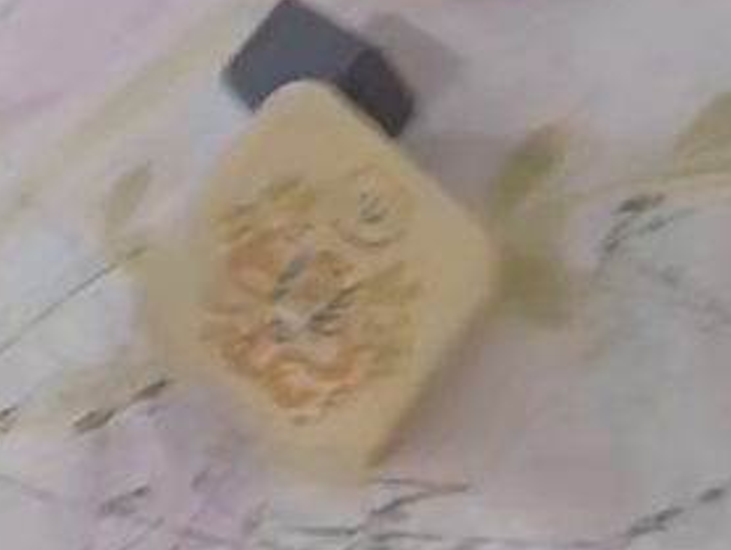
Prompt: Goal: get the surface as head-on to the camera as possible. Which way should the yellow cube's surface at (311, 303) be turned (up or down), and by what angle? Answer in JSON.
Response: {"turn": "down", "degrees": 2}

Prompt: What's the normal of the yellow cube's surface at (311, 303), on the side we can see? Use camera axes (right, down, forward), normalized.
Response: [0.10, -0.06, -0.99]

